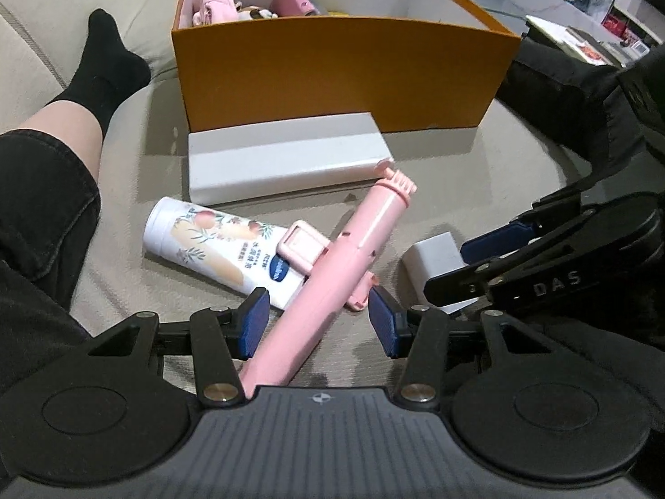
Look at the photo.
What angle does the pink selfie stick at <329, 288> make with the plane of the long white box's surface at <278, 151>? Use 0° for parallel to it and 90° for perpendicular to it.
7°
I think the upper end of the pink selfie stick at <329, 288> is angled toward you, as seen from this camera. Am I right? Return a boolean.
false
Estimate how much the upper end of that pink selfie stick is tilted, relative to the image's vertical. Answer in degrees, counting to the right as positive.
34
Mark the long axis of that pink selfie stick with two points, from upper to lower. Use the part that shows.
<405, 173> and <249, 400>
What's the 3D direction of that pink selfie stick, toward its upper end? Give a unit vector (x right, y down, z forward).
(0.55, -0.78, 0.30)
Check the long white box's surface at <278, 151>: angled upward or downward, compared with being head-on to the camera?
upward
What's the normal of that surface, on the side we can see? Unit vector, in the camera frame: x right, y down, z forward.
(0.14, -0.41, -0.90)
